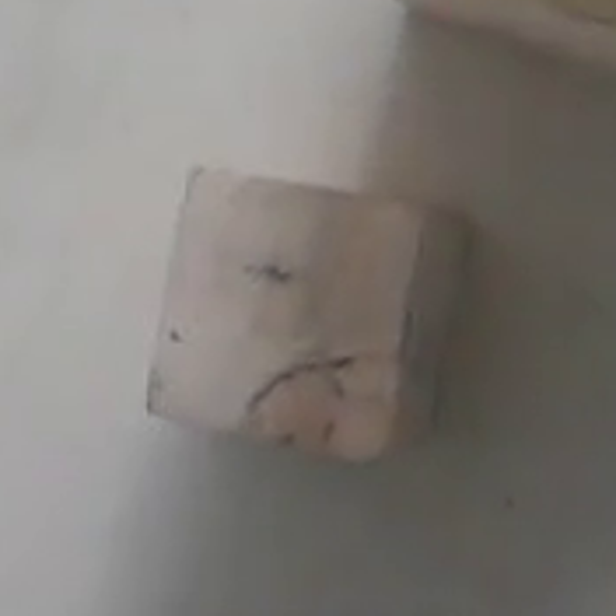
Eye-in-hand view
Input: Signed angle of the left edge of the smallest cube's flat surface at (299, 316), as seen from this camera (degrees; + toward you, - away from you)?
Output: -15
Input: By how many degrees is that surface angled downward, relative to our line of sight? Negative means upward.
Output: 0
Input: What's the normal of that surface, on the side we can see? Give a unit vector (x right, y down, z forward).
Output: [-0.25, 0.00, -0.97]
